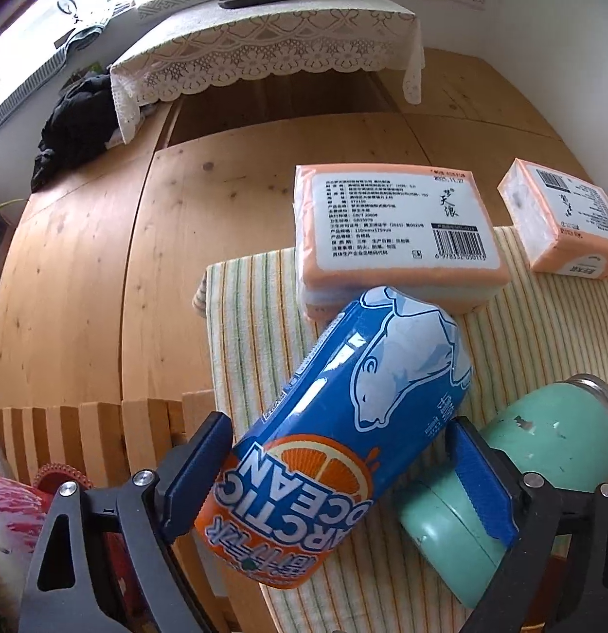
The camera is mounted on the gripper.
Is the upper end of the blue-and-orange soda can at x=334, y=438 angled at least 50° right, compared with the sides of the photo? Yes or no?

No.

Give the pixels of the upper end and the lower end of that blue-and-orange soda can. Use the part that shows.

x=429, y=301 and x=230, y=564

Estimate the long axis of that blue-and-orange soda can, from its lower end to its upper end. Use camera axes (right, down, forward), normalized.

[0.62, -0.76, 0.21]

